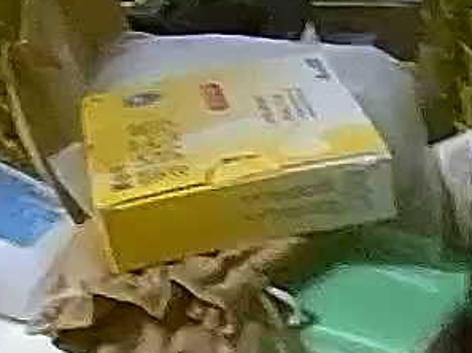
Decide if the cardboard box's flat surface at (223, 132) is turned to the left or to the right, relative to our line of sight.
To the left.

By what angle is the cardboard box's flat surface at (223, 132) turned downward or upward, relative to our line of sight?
Upward by 65 deg.

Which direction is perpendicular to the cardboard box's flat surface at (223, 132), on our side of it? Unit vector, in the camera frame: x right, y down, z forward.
[-0.15, -0.88, -0.45]

